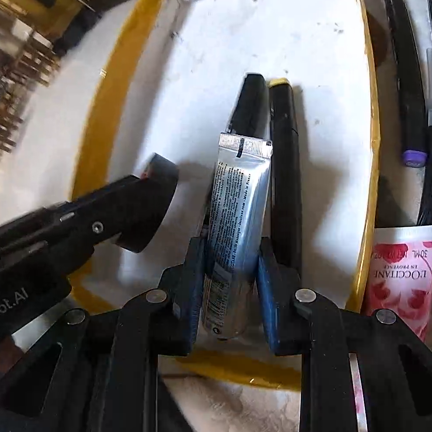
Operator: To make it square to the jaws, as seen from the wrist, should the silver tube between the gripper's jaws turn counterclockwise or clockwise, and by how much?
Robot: Turn it 6° counterclockwise.
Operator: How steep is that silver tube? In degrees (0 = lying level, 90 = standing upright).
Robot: 15°.
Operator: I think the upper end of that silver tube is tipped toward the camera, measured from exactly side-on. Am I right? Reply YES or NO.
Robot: YES
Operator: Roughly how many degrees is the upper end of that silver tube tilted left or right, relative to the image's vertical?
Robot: 6° right.
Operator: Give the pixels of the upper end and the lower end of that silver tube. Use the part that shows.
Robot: 245,135 and 222,338
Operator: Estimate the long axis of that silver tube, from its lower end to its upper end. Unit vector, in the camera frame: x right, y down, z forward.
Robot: (0.10, -0.98, -0.19)
